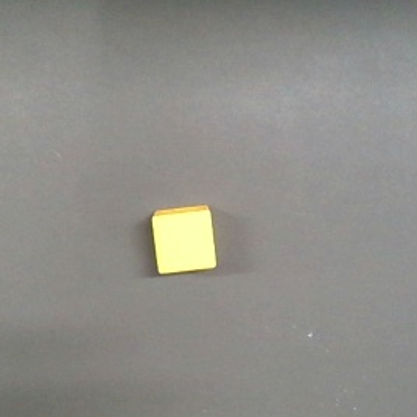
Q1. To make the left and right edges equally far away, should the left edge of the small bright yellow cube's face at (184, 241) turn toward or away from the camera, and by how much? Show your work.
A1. Normal (right, down, forward): (0.08, 0.06, -1.00)
Result: turn it away from the camera by 2 deg

